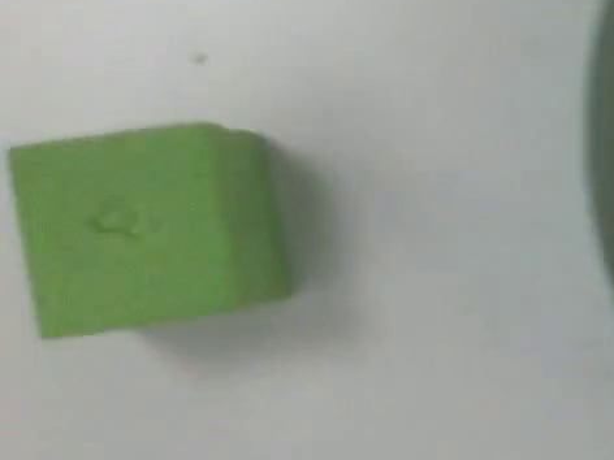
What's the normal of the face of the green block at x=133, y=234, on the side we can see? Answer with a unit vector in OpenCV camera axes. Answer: [-0.25, -0.03, -0.97]
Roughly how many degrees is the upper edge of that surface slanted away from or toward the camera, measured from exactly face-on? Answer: 2 deg away from the camera
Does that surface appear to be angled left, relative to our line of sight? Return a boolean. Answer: True
